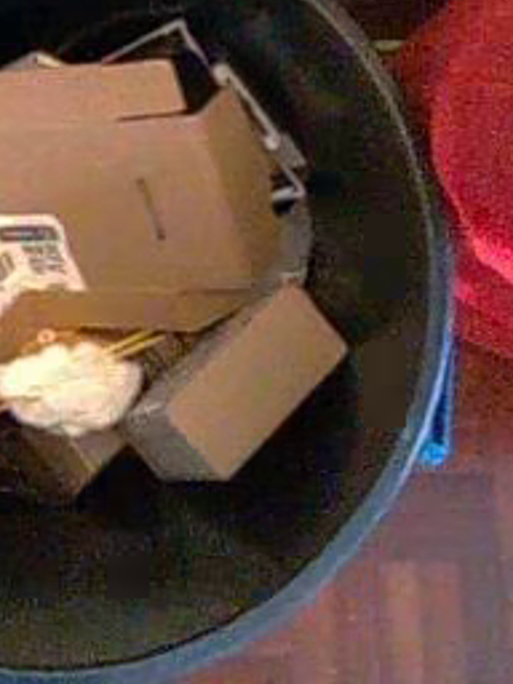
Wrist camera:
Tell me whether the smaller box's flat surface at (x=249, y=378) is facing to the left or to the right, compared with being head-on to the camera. right
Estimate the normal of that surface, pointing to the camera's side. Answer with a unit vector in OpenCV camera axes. (0.16, 0.03, -0.99)
